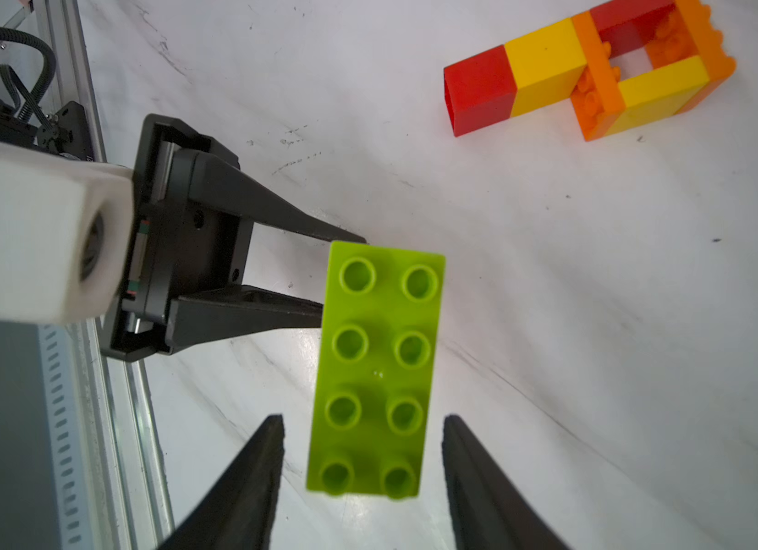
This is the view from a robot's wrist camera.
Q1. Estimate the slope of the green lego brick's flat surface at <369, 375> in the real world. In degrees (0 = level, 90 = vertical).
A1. 18°

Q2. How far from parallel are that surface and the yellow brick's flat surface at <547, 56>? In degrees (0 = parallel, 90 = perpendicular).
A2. 17°

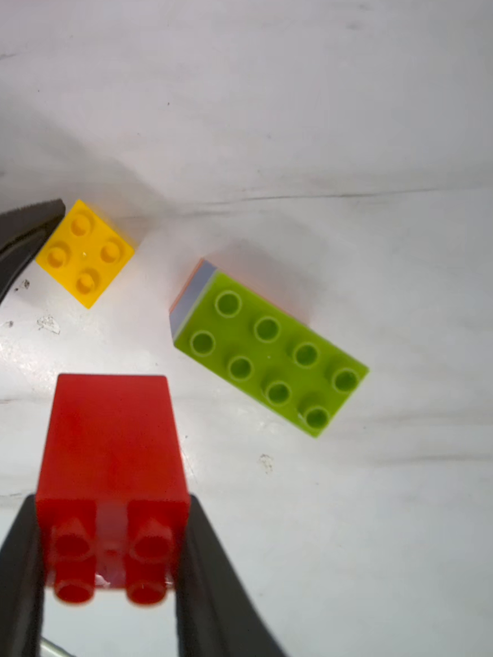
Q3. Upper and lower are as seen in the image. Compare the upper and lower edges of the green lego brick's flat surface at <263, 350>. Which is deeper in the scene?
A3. lower

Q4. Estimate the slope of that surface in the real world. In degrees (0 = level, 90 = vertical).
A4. 1°

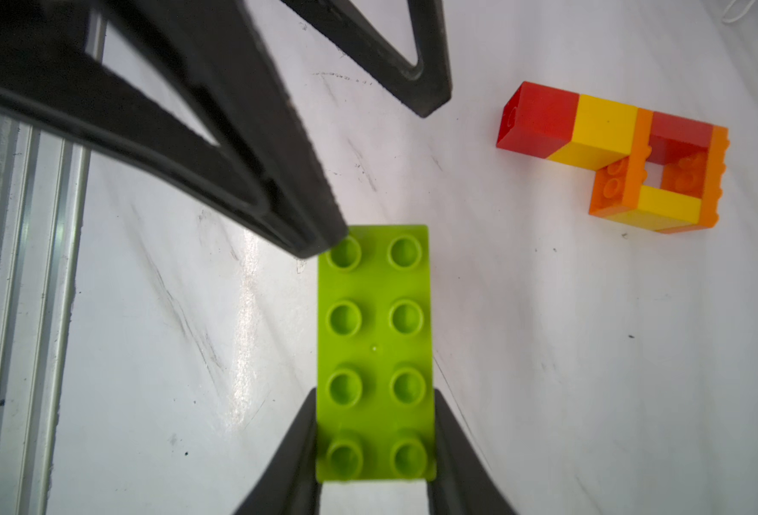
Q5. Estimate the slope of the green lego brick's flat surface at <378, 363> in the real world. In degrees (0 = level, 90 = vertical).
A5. 2°

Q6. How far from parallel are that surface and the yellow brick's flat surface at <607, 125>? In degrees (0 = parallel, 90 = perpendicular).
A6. 4°

